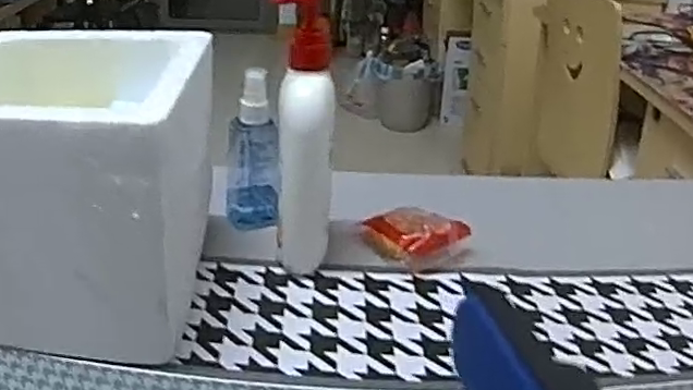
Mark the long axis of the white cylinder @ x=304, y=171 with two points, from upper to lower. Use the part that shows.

x=305, y=70 and x=301, y=272

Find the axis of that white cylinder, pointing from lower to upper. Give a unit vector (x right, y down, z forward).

[0.04, -0.91, -0.42]

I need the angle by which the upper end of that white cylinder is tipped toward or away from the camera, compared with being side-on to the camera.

24 degrees toward

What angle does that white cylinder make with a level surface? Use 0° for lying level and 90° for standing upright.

87 degrees

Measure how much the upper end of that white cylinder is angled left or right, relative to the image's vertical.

1 degree right

